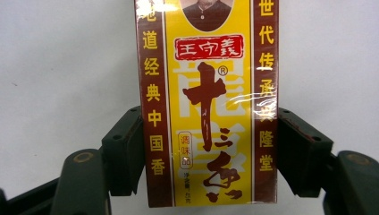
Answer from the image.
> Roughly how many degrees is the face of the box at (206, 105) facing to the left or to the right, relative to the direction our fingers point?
2 degrees left
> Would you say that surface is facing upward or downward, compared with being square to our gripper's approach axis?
up
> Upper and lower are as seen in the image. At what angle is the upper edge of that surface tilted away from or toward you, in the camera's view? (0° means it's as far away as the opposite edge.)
5 degrees toward
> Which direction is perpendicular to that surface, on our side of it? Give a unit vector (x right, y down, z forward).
(-0.03, 0.10, -0.99)
